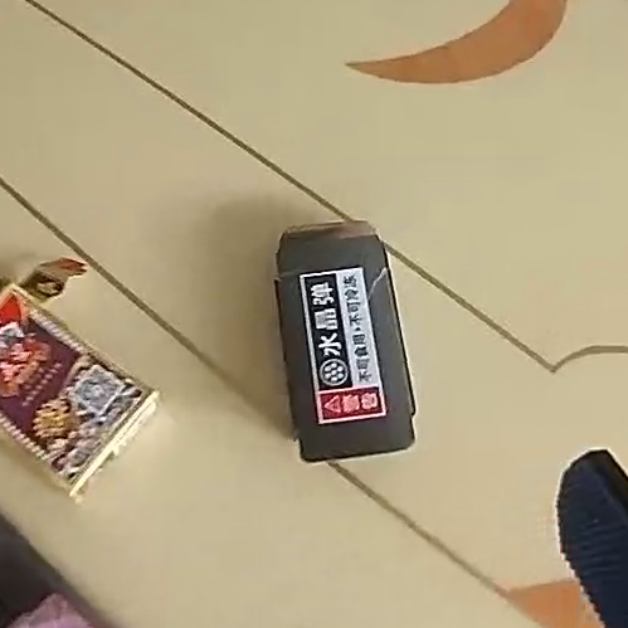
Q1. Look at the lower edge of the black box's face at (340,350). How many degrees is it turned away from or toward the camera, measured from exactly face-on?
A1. 19 deg toward

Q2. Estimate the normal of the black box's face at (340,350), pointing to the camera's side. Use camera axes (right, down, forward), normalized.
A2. [0.02, -0.37, -0.93]

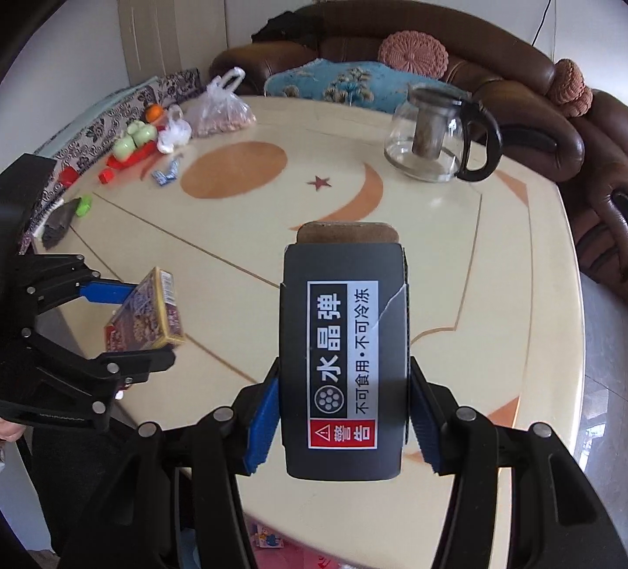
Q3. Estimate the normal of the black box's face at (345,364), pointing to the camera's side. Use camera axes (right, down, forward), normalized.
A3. [-0.14, -0.18, -0.97]

